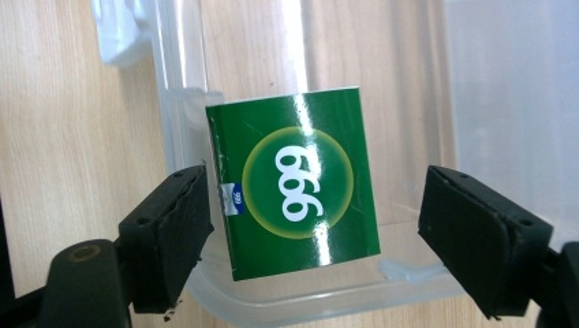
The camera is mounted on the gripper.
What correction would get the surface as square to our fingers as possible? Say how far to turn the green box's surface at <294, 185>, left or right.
turn it 6 degrees left
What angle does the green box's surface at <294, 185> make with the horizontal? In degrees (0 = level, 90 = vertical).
1 degree
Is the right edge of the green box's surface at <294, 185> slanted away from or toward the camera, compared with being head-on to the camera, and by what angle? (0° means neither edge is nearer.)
7 degrees away from the camera
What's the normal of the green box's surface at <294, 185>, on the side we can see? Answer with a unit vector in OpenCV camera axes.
x=0.11, y=0.02, z=-0.99
